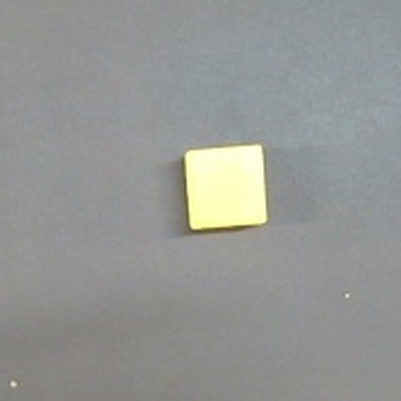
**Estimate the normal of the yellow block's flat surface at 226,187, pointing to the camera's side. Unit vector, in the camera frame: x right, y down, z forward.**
[-0.01, -0.02, -1.00]

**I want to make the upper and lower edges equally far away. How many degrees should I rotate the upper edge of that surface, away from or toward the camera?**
turn it toward the camera by 2°

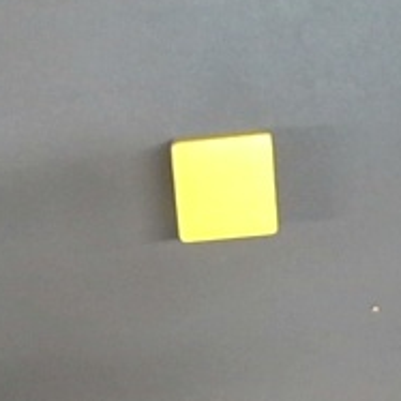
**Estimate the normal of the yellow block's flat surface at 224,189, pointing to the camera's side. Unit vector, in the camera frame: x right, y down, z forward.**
[0.00, 0.10, -0.99]

